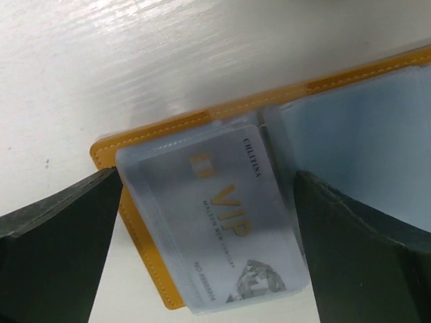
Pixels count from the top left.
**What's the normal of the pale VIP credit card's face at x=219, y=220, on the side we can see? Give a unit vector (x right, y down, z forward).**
(-0.08, 0.44, -0.89)

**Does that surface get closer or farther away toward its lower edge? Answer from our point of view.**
Farther away.

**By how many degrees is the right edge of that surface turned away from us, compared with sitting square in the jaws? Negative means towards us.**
-3

